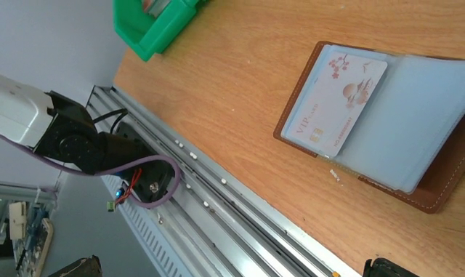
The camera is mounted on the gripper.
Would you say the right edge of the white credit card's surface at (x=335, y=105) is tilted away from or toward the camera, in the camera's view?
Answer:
toward the camera
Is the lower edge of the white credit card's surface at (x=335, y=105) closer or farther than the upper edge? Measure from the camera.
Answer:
closer
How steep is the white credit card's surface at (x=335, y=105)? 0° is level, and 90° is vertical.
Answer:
1°
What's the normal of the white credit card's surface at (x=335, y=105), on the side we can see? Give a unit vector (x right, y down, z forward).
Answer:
x=-0.66, y=-0.27, z=-0.70
